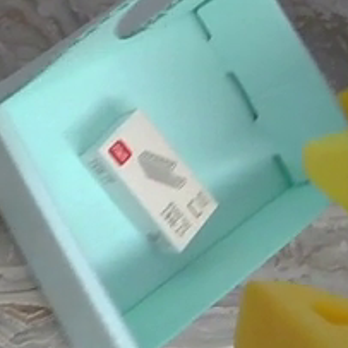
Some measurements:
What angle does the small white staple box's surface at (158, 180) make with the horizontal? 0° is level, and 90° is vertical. 3 deg
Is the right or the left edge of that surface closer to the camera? left
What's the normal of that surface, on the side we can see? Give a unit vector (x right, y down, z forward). (0.58, -0.16, -0.80)
